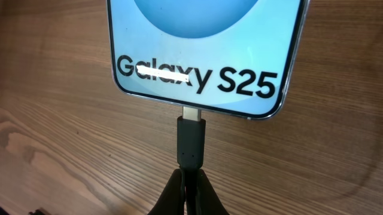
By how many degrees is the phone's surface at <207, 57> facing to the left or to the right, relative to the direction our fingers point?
to the left by 16°

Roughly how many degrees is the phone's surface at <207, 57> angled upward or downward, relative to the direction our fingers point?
upward by 7°

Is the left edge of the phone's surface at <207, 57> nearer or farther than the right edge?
farther

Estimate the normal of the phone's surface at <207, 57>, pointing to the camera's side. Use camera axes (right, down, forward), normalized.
[-0.27, 0.28, -0.92]

